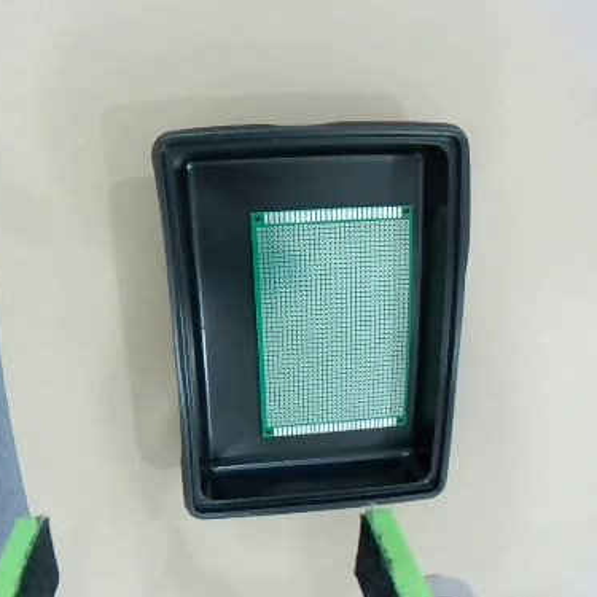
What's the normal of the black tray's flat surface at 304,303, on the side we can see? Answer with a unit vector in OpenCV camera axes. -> x=0.14, y=0.27, z=-0.95
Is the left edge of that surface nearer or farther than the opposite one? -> Nearer.
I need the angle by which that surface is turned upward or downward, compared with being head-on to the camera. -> 16° downward.
